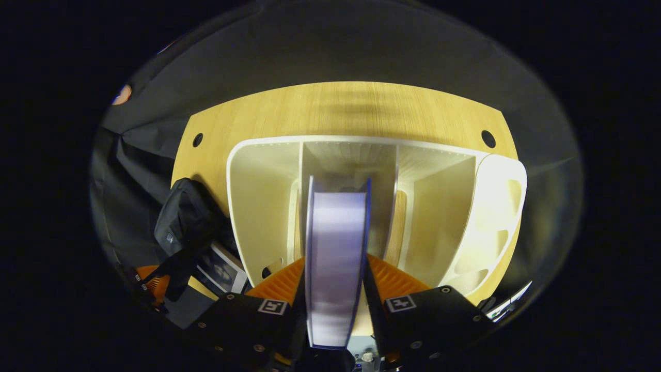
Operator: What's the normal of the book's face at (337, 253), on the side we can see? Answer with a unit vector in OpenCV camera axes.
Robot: x=-0.03, y=-0.24, z=-0.97
